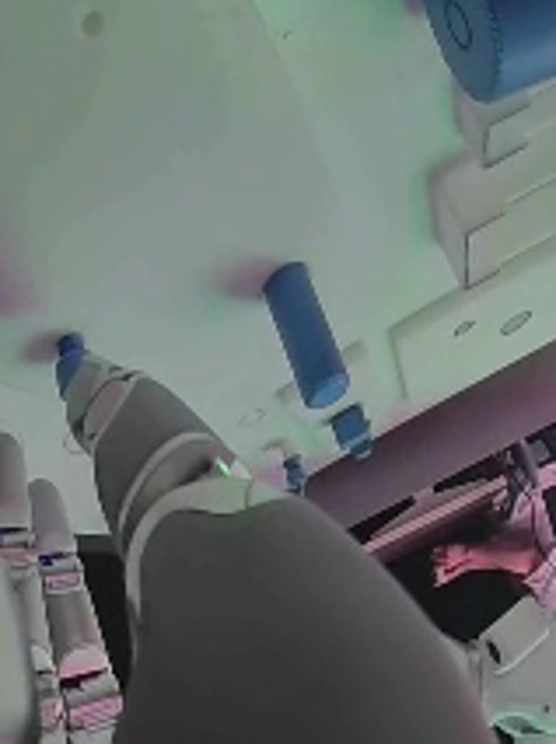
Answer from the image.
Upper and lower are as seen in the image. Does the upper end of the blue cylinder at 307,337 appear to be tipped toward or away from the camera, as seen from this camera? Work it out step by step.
Ends: upper 281,271; lower 332,403
Axis, lower to upper (right, down, forward): (-0.35, -0.81, 0.48)
Result: Away.
